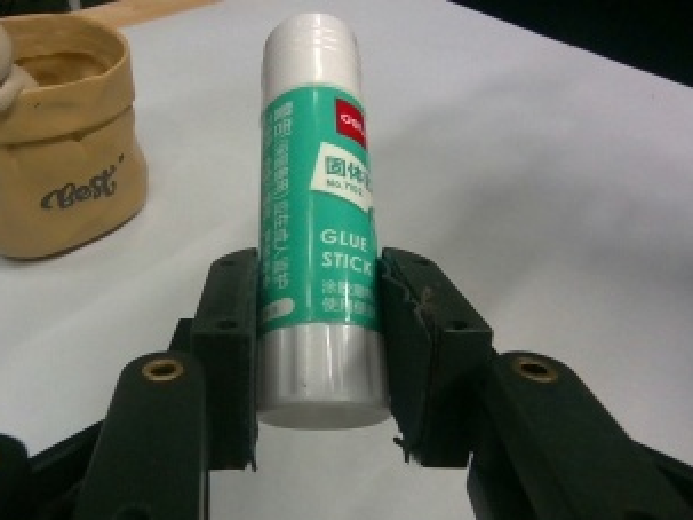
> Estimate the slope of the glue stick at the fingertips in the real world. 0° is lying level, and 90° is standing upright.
19 deg
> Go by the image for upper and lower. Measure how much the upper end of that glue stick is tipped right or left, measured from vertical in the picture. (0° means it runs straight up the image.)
left by 1 deg
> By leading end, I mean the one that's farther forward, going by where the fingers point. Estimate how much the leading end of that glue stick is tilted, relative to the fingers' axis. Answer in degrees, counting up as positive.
49
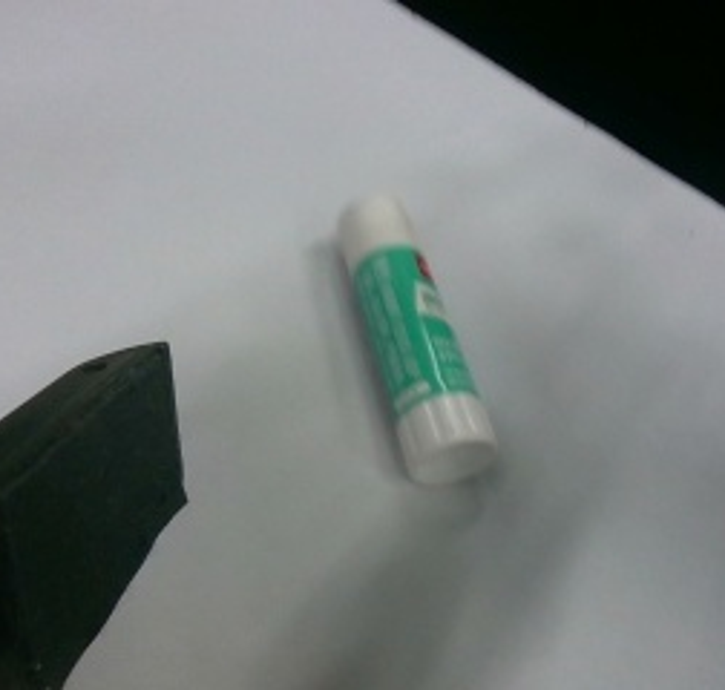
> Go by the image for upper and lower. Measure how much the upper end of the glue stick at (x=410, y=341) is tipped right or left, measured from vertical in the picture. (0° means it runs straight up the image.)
left by 20 deg
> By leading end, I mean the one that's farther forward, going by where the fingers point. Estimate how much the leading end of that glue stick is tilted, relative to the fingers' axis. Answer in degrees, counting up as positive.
38
